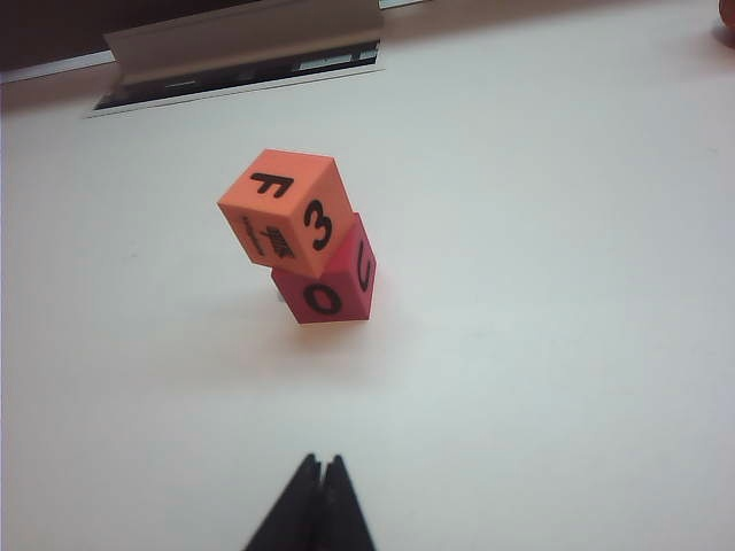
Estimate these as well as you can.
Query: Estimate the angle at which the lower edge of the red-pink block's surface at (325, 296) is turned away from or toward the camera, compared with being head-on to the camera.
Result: away by 53 degrees
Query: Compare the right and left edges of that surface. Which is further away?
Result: left
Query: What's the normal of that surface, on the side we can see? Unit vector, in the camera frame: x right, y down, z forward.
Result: x=-0.11, y=0.76, z=-0.64
